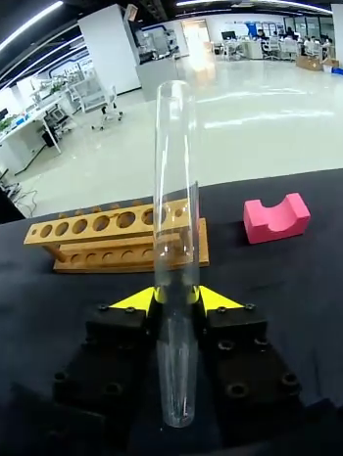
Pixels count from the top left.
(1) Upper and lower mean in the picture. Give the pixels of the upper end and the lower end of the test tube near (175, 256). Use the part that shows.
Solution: (175, 80) and (179, 427)
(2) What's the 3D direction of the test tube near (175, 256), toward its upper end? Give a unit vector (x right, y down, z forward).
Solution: [-0.01, -1.00, 0.03]
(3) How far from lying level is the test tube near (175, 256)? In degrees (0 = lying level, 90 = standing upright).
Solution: 35 degrees
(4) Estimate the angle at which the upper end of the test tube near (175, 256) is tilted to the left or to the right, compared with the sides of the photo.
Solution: left by 1 degree
